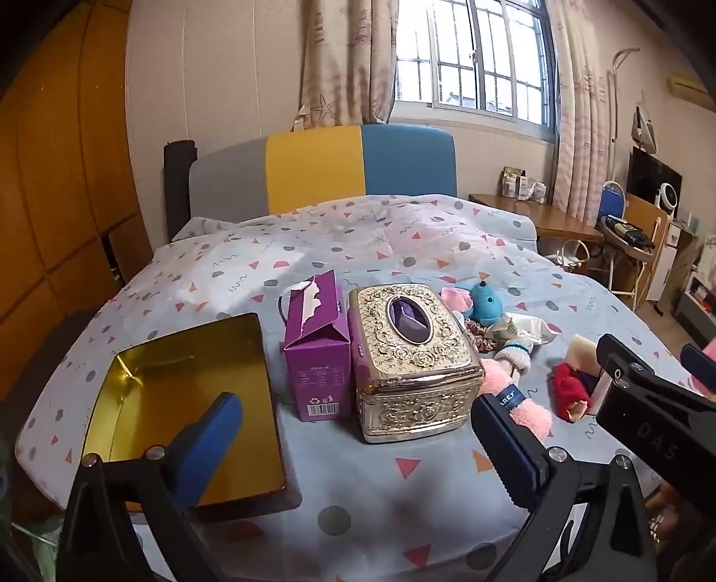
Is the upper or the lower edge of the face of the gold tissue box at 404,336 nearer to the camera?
The lower edge
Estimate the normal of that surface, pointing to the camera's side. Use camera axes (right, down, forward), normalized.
[0.05, -0.83, -0.56]
